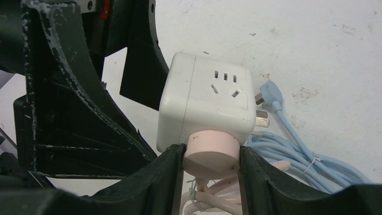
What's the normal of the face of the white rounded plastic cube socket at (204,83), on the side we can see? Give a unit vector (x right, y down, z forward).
x=0.11, y=-0.62, z=-0.78
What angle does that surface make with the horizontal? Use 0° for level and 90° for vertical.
27°
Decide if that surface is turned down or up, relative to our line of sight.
up
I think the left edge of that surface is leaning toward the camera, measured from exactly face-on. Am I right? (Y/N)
Y
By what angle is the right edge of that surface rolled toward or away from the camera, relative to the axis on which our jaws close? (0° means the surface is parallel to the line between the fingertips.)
11° away
